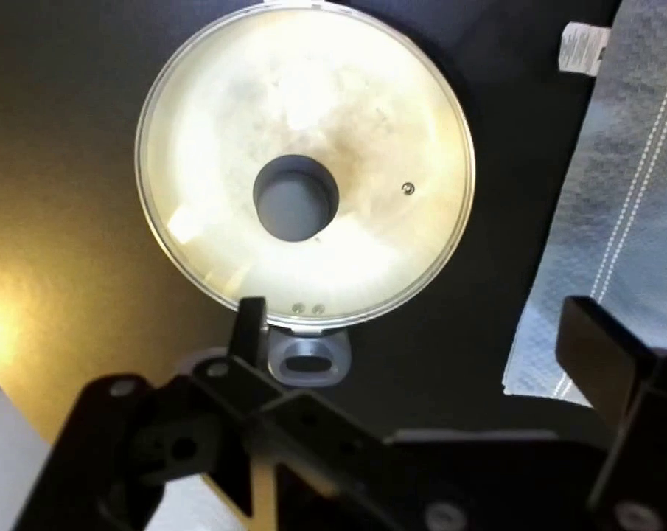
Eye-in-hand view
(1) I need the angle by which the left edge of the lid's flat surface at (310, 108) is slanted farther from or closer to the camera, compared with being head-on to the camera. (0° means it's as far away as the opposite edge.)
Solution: 8° farther
